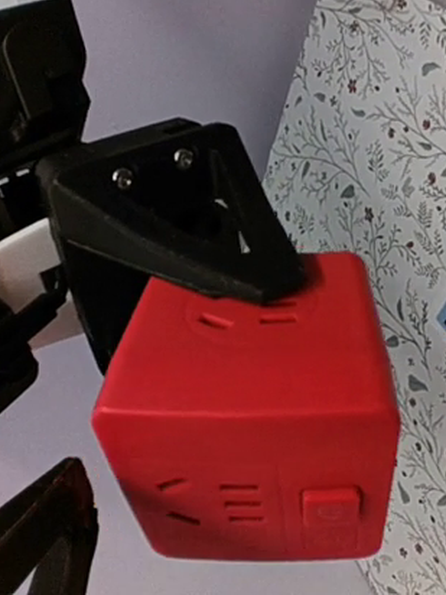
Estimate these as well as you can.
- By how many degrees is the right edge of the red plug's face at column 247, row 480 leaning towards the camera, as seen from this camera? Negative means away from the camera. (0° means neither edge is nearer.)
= 4
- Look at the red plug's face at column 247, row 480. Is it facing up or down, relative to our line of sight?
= Down.
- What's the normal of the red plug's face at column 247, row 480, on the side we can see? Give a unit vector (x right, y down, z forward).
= x=-0.10, y=0.50, z=-0.86
